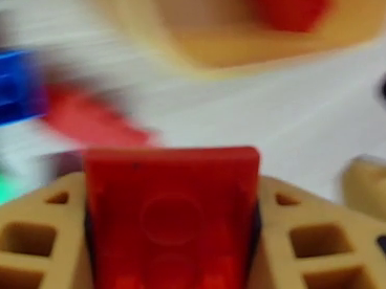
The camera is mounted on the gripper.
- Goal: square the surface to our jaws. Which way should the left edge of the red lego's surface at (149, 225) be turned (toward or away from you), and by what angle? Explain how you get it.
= Normal (right, down, forward): [0.09, 0.26, -0.96]
Line between the fingertips: [1.00, -0.01, 0.06]
Result: turn it 1° away from me
